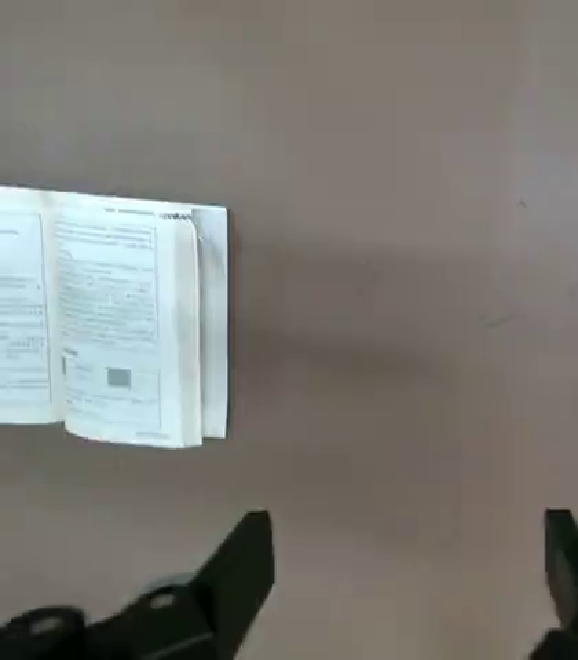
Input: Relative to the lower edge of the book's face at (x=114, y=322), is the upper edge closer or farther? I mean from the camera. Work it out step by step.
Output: Normal (right, down, forward): (-0.43, 0.19, -0.88)
Result: closer
